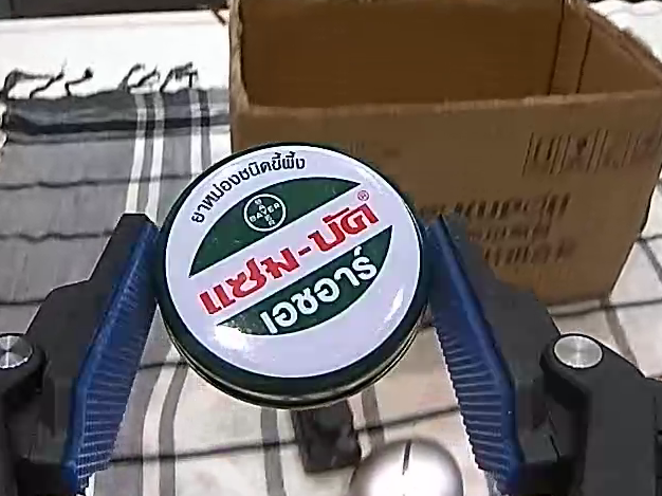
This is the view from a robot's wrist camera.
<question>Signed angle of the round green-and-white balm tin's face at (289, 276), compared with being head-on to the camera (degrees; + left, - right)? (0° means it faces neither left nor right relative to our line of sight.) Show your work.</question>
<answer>Normal (right, down, forward): (0.00, -0.39, -0.92)
Result: 3</answer>
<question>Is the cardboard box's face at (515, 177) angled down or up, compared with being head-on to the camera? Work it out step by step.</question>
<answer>Normal (right, down, forward): (0.11, 0.69, -0.72)
Result: down</answer>
